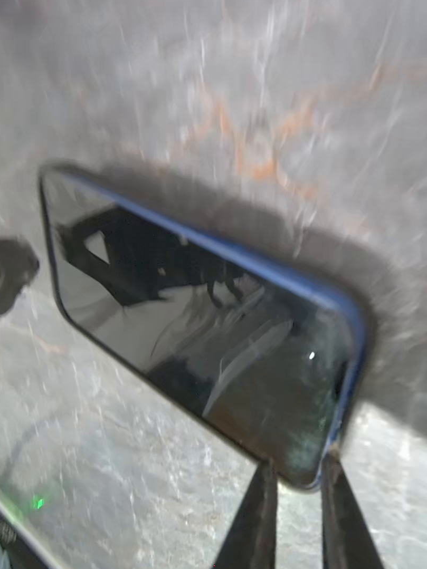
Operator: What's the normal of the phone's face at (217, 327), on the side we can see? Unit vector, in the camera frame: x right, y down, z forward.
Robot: x=-0.67, y=0.26, z=-0.69
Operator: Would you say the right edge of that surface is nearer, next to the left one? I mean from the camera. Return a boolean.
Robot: true
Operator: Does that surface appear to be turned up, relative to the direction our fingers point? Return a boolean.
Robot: true
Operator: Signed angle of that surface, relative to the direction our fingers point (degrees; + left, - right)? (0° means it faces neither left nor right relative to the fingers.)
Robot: 31
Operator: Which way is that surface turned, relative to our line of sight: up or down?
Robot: down
